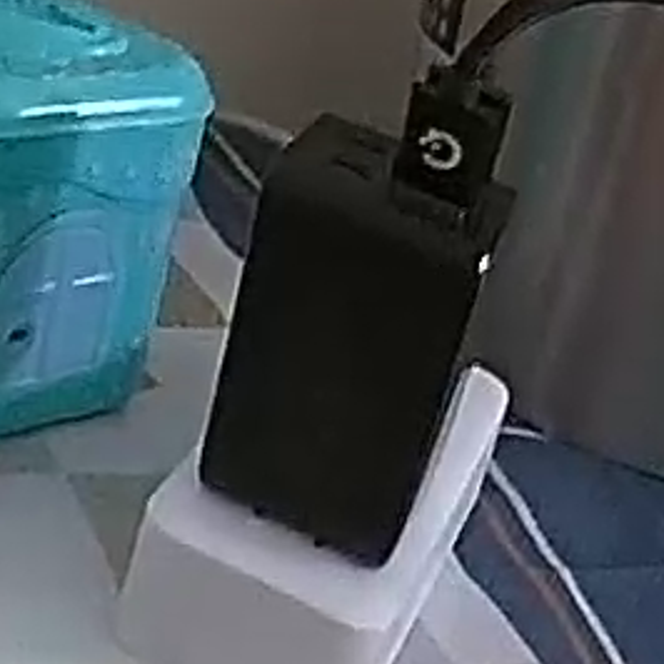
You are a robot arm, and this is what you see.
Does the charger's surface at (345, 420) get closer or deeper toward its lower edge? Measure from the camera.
Deeper
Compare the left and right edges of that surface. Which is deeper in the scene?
Left
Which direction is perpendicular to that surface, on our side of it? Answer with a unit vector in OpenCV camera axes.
[-0.24, 0.40, -0.89]
